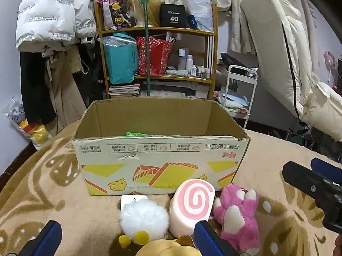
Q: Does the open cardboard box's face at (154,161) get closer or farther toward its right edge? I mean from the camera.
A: Farther.
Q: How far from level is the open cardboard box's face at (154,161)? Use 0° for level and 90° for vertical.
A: 90°.
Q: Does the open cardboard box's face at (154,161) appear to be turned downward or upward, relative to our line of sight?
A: Downward.
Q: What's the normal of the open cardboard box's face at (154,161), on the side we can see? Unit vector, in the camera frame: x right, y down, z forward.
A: x=0.19, y=0.51, z=-0.84
